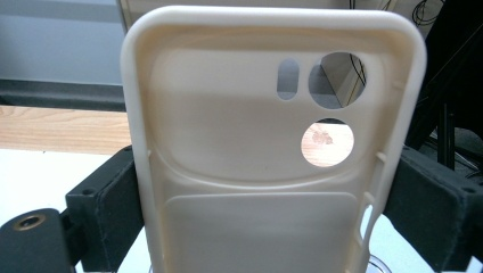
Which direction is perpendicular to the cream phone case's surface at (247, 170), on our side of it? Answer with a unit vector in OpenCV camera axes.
(0.00, 0.32, -0.95)

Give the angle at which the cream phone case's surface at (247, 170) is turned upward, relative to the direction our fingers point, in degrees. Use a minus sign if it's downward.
0

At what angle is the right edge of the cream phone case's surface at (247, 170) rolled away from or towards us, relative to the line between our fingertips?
0 degrees

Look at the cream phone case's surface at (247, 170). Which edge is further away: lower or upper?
lower

